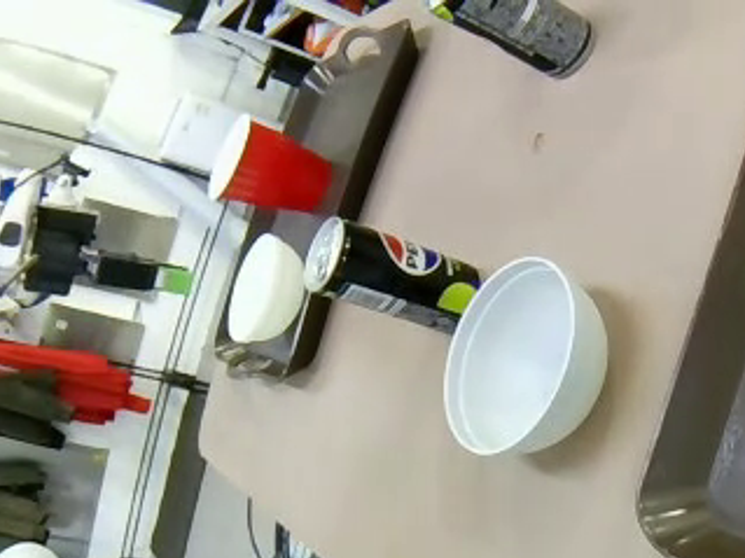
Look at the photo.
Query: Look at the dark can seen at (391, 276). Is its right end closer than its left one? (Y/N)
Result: N
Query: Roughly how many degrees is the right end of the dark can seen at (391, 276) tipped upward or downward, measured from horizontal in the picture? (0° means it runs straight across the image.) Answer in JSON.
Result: {"direction": "down", "degrees": 19}
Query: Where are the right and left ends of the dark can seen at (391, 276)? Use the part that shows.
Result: (472, 305) and (309, 249)
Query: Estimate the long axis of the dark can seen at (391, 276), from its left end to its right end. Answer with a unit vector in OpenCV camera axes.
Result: x=0.87, y=0.30, z=0.38
